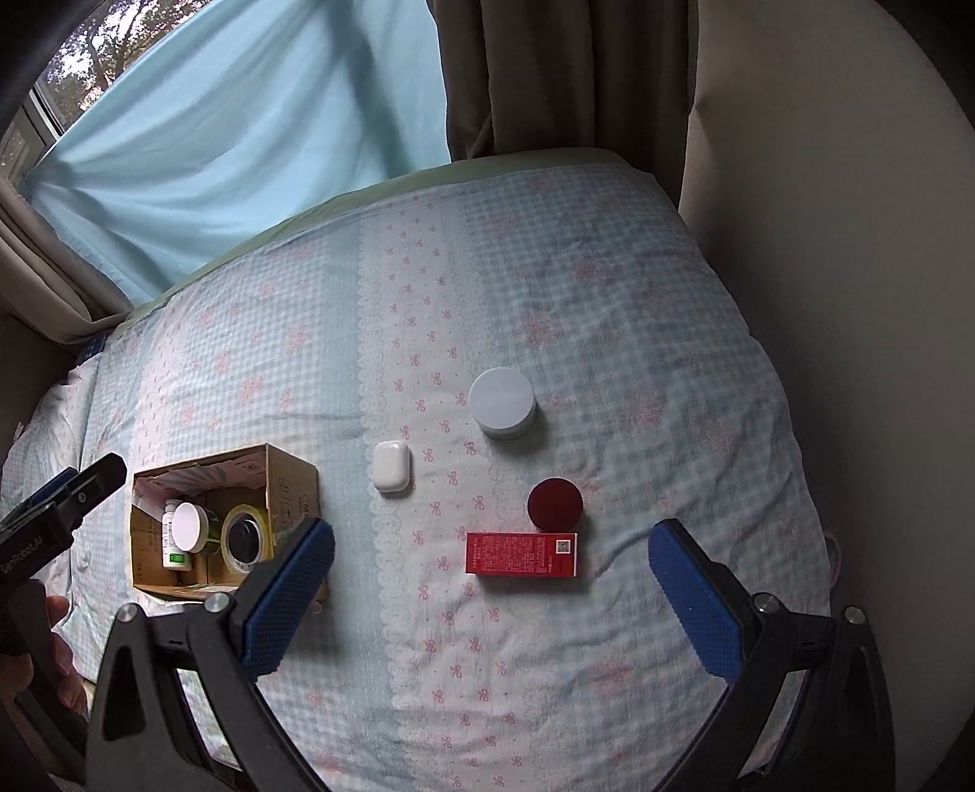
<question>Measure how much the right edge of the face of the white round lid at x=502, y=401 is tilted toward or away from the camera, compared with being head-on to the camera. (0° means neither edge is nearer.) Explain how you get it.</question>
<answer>Normal (right, down, forward): [-0.19, -0.37, -0.91]
Result: 9° toward</answer>
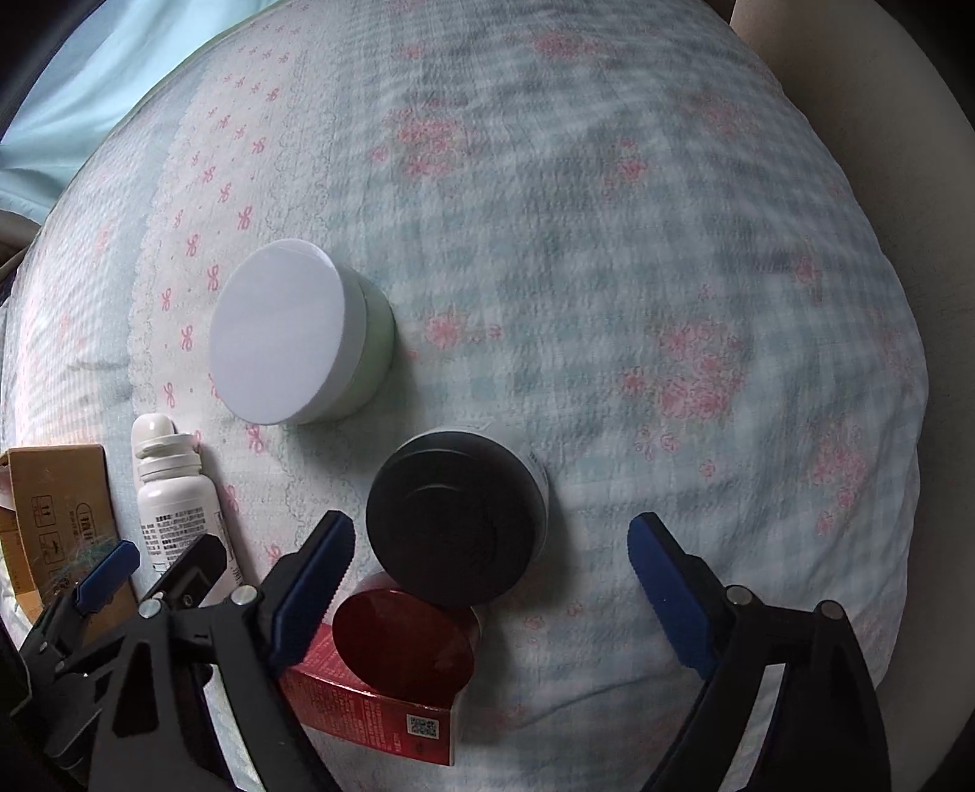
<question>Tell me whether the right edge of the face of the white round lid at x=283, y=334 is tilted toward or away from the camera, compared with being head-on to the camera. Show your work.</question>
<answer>Normal (right, down, forward): [-0.13, -0.03, -0.99]
Result: toward</answer>
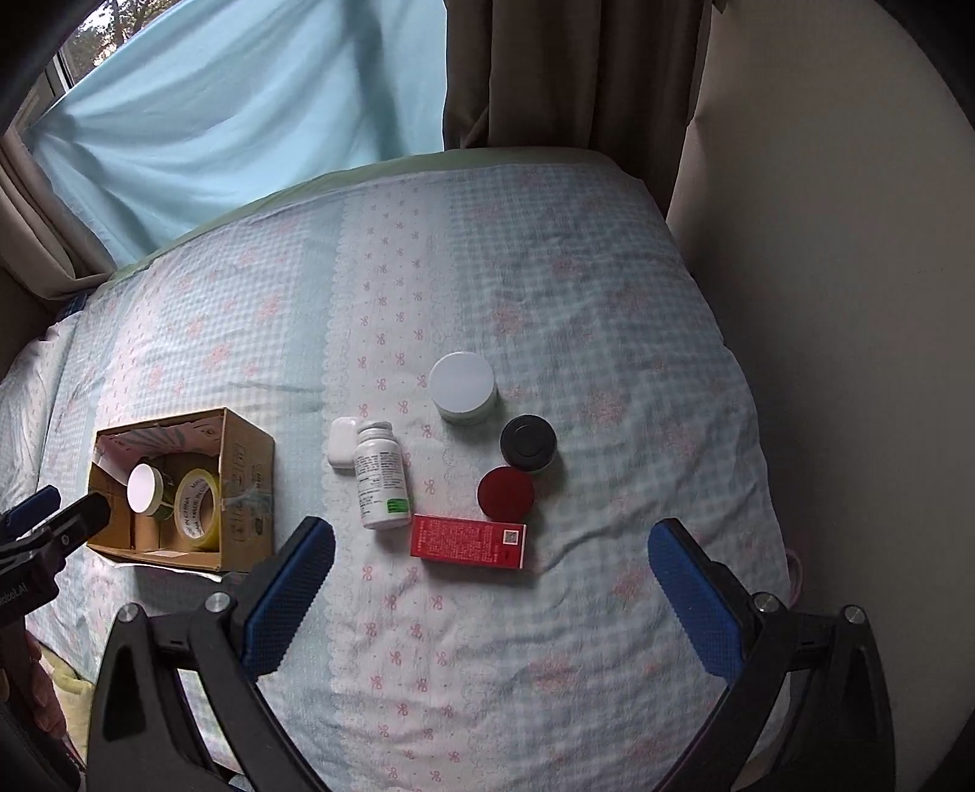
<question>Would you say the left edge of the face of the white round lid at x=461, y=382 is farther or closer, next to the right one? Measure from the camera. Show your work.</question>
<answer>Normal (right, down, forward): [-0.08, -0.38, -0.92]
Result: farther</answer>
